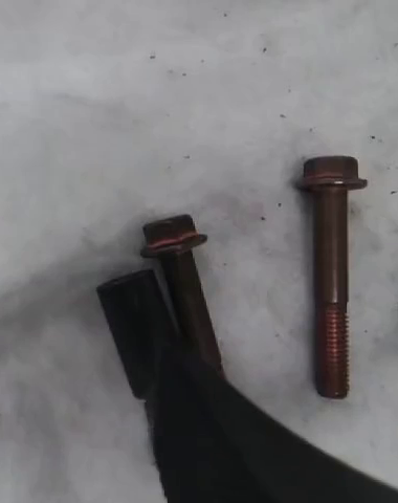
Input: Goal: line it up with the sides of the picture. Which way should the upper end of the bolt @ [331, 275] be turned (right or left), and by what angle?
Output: 0°
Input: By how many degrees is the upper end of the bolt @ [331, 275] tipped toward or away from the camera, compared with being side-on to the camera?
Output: 2° toward
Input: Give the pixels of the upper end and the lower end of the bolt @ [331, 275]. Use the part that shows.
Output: [330, 156] and [331, 398]
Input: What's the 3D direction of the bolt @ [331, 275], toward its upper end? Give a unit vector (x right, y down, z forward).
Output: (0.01, -1.00, 0.00)
